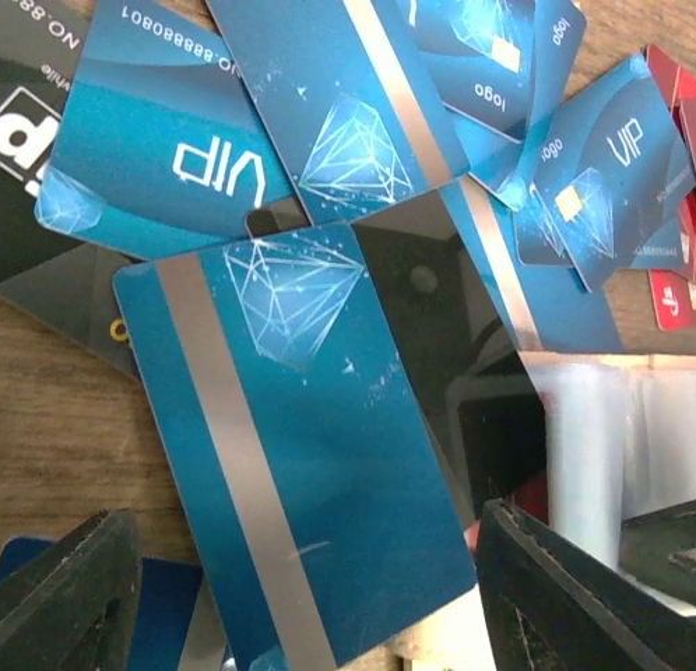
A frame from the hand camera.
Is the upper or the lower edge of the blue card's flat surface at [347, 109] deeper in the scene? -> The upper edge
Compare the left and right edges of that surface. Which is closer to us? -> The left edge
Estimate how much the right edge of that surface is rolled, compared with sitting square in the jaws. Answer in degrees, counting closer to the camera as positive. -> -27
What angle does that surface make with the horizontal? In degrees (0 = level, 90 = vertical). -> 3°
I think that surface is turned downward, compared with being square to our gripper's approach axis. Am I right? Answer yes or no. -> No
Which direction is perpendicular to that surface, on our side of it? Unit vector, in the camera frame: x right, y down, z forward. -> [0.52, -0.13, -0.84]
